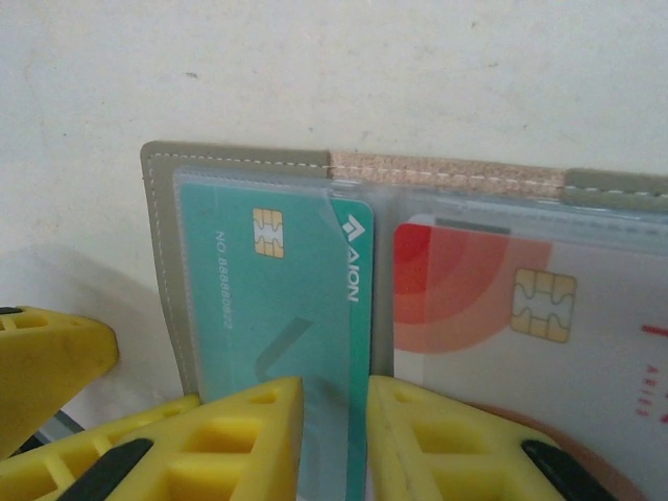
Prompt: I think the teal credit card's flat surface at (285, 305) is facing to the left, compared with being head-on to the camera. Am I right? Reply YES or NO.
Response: YES

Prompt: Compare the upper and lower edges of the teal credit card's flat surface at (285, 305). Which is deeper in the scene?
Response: the lower edge

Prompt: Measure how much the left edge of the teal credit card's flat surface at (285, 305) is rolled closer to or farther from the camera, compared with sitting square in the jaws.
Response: 34° farther from the camera

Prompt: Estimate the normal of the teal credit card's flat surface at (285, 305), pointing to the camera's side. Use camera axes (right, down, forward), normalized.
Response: x=-0.56, y=0.22, z=-0.80

